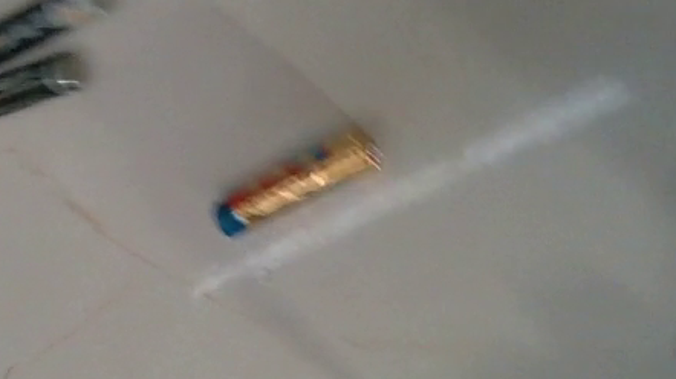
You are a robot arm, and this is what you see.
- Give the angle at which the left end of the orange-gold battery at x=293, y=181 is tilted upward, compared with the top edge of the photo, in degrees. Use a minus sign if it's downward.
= -27
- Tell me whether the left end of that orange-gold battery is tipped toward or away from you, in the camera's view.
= away
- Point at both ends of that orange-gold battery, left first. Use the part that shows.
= x=217, y=221 and x=373, y=140
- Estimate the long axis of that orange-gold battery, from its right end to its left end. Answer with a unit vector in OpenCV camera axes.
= (-0.88, 0.44, 0.18)
